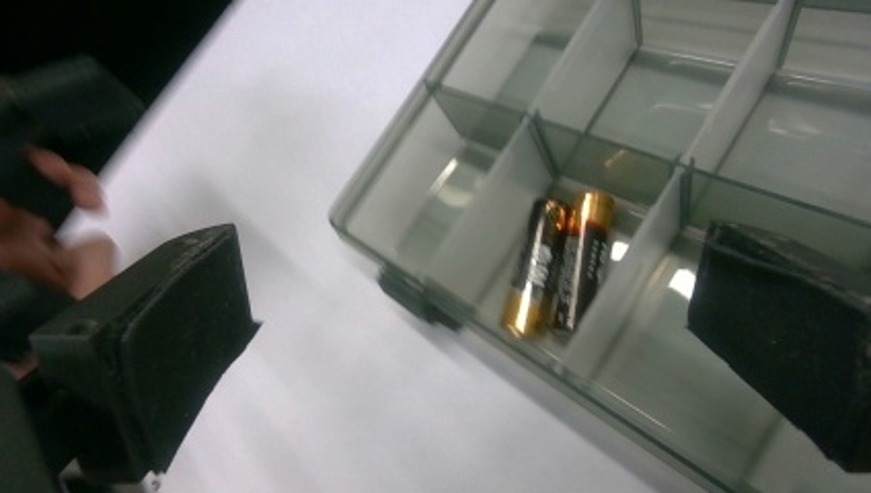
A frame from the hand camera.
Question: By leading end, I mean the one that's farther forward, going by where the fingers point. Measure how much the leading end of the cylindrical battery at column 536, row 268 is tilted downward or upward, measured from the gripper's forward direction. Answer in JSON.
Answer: {"direction": "up", "degrees": 59}

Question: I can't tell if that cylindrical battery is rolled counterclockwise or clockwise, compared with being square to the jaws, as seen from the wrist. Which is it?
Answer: CW

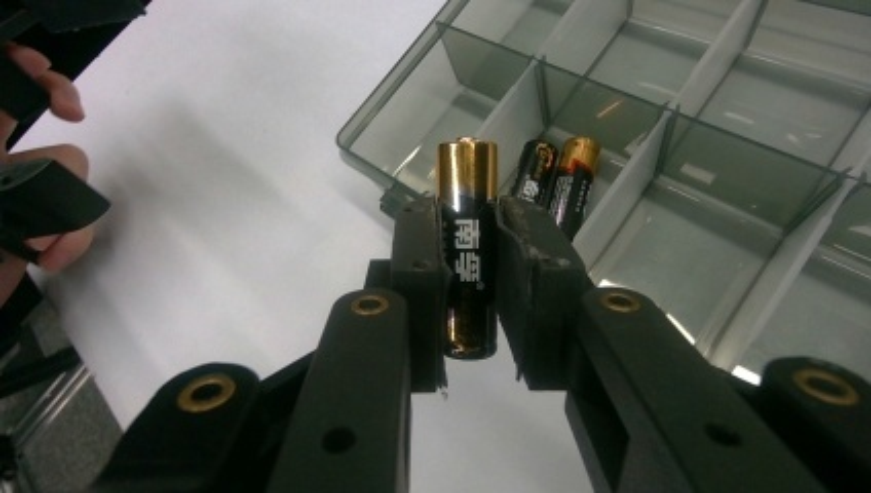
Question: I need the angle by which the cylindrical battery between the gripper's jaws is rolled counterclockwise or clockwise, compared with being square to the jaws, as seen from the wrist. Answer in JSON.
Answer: {"direction": "CCW", "degrees": 2}

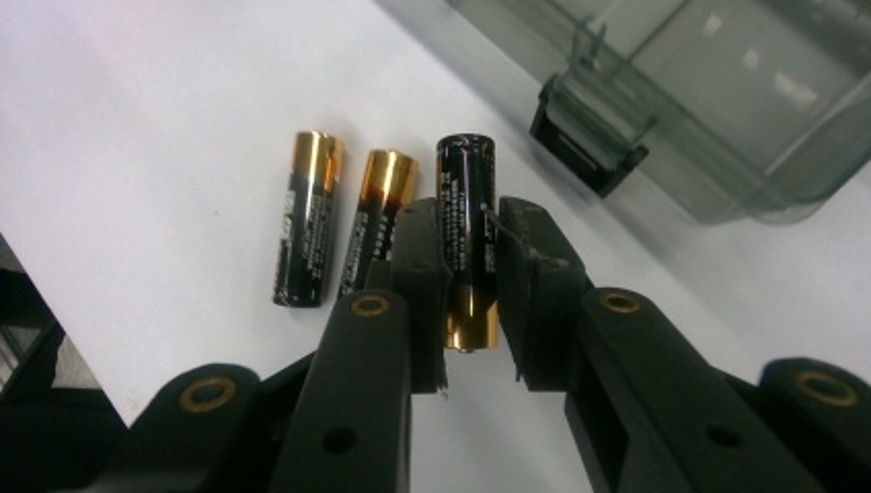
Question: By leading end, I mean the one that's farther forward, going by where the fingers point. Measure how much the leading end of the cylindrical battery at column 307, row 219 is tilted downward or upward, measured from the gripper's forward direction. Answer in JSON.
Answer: {"direction": "up", "degrees": 70}

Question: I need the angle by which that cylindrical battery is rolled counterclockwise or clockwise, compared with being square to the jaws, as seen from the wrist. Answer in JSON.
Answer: {"direction": "CW", "degrees": 8}

